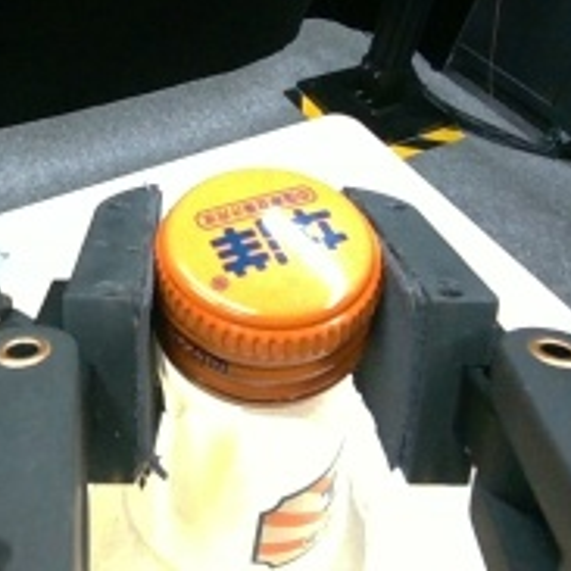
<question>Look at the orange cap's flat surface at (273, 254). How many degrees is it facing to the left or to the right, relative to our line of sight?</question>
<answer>6° right.</answer>
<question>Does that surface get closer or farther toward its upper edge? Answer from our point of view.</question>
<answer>Farther.</answer>
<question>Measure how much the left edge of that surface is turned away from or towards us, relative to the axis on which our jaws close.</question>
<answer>1° away.</answer>
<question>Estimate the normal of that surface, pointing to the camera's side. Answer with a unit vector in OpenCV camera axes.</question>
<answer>[0.08, -0.72, -0.69]</answer>
